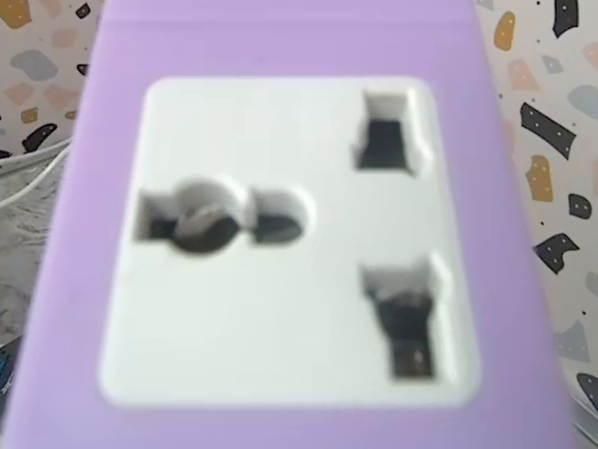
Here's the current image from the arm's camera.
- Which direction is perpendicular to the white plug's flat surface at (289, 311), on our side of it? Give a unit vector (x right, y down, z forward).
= x=0.02, y=-0.43, z=-0.90
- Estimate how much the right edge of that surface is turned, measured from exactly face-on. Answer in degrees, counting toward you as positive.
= -1
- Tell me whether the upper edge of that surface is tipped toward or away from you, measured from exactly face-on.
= Away.
